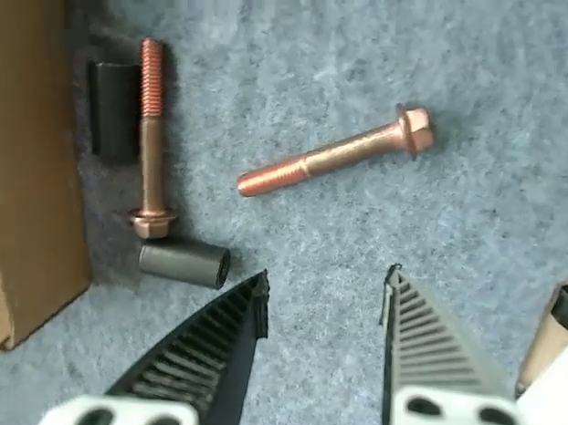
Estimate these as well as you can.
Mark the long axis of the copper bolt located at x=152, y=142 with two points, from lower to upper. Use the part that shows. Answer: x=152, y=238 and x=152, y=39
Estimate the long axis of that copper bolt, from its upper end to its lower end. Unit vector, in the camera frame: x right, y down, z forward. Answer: (-0.08, 0.97, 0.23)
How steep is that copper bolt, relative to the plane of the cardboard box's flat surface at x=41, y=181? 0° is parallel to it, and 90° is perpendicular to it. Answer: 1 degree
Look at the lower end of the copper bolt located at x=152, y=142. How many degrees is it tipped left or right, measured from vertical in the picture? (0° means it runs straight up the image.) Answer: 0 degrees
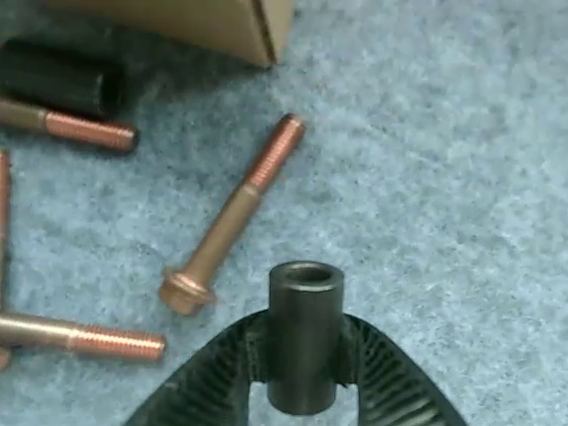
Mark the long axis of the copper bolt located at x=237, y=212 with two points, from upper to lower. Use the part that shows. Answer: x=298, y=117 and x=173, y=310
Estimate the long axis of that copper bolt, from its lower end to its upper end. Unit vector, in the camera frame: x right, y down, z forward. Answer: (0.53, -0.84, 0.06)
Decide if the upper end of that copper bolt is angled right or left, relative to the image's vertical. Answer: right
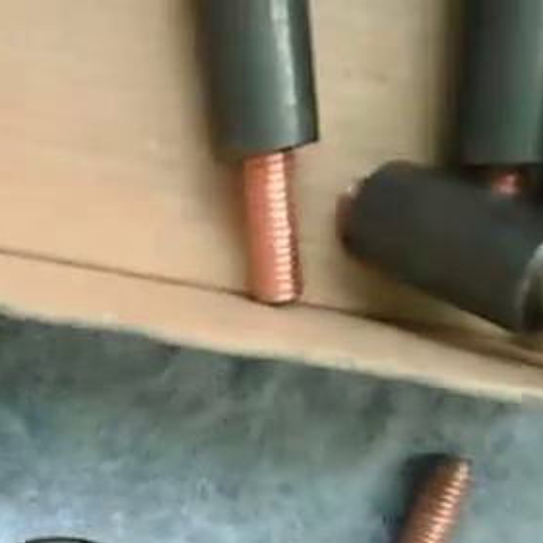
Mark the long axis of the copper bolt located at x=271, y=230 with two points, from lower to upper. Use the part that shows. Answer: x=279, y=304 and x=261, y=154
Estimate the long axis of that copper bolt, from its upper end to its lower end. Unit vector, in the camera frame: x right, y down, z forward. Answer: (0.14, 0.97, 0.22)
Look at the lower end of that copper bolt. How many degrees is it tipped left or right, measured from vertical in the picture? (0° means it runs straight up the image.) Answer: right by 7 degrees
